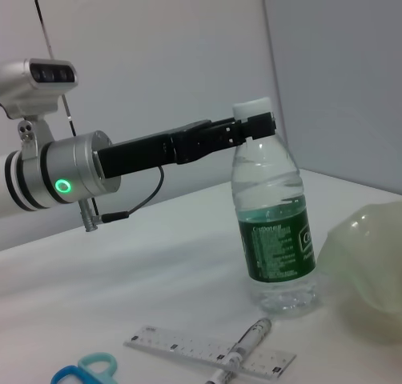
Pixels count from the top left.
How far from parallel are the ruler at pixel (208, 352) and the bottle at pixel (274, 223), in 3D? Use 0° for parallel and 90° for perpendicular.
90 deg
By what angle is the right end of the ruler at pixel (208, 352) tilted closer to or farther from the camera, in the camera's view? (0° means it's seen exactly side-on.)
closer to the camera by 37 deg
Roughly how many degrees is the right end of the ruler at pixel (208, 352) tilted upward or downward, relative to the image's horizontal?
downward by 12 deg
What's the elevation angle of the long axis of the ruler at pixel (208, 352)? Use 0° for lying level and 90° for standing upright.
3 deg
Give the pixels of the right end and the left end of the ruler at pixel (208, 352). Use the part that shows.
(293, 370) and (126, 334)
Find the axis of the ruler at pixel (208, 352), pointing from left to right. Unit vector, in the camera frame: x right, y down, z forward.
(0.78, -0.03, -0.62)
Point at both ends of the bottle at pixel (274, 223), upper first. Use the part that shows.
(261, 135) and (286, 315)
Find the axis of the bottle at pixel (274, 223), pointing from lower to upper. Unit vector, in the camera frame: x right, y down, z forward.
(-0.15, -0.98, -0.15)
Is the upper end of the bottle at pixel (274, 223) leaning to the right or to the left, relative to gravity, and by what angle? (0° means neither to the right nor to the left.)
to the right by 1 deg
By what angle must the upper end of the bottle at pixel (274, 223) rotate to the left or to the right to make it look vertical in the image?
turn it to the right by 8 deg
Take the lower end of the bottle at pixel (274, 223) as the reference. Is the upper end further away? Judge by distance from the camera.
no
